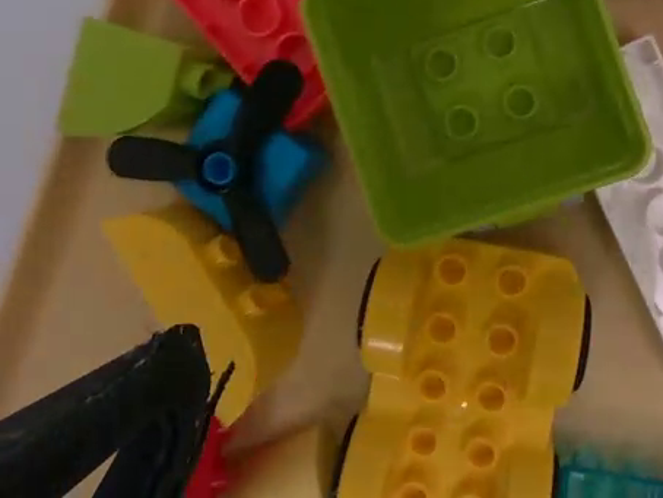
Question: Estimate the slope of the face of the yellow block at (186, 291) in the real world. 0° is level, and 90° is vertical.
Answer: 6°.

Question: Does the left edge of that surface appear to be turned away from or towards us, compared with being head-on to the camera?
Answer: Away from us.

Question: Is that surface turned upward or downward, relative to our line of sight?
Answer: Downward.

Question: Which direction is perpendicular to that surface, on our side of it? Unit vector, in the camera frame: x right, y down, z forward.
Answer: x=-0.40, y=0.27, z=-0.88

